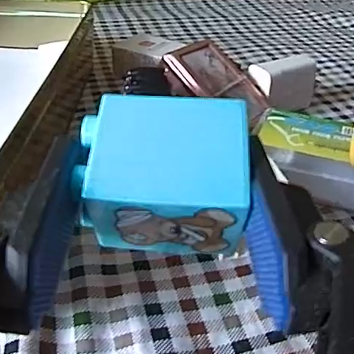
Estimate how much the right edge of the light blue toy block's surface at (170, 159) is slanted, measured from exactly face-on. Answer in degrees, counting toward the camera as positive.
1
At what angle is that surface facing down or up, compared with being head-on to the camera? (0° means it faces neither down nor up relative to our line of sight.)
Up by 31°
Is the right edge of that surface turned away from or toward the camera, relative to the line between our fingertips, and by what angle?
Toward by 3°
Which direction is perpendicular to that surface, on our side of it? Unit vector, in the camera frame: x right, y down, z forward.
(0.00, -0.48, -0.88)
